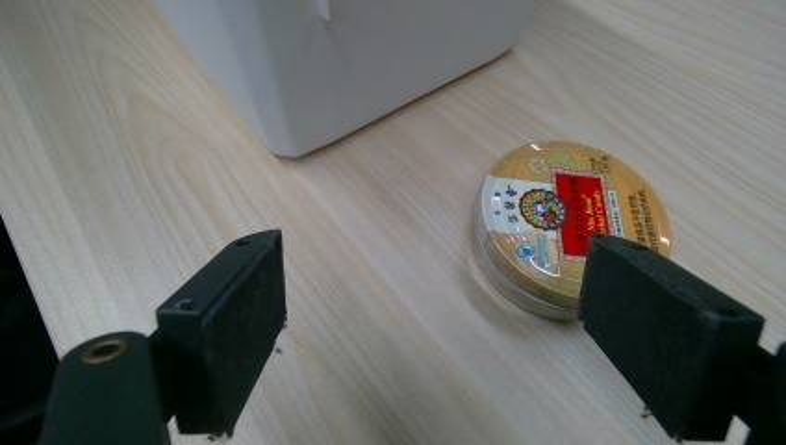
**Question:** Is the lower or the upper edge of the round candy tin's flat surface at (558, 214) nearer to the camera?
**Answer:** the lower edge

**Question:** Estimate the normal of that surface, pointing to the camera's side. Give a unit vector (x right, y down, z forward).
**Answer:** [0.03, -0.50, -0.87]

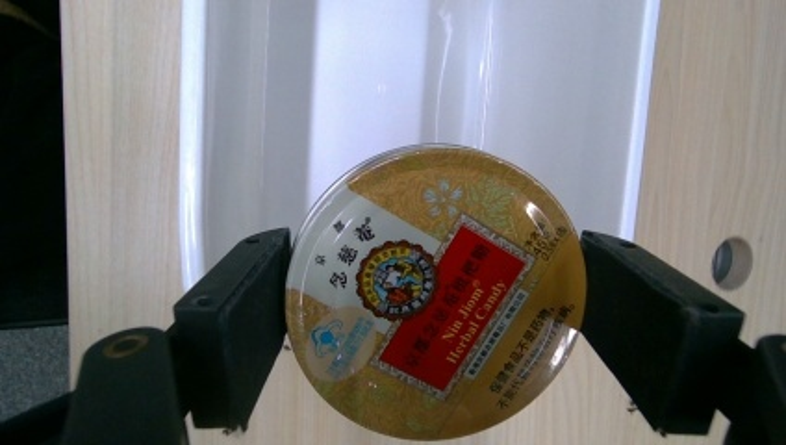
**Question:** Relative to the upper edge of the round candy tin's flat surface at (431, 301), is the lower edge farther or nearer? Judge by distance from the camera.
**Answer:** farther

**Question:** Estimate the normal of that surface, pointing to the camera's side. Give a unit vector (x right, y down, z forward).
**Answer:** [0.08, 0.16, -0.98]

